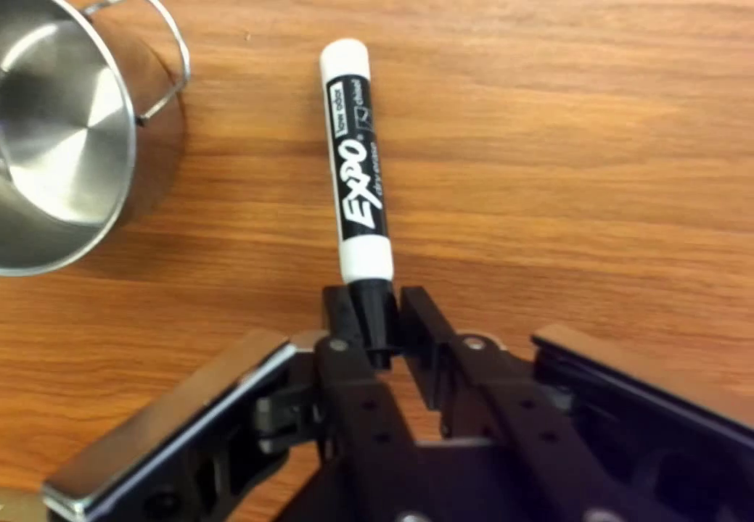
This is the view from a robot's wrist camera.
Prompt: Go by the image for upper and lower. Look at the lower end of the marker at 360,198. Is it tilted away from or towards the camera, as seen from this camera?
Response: Towards the camera.

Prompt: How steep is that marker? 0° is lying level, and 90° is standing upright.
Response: 33°.

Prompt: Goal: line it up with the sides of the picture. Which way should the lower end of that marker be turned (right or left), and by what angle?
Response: Turn it left by 6°.

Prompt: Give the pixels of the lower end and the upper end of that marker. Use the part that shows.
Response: 376,348 and 343,38

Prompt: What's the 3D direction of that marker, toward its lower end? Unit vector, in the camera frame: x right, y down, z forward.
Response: [0.11, 0.95, -0.29]

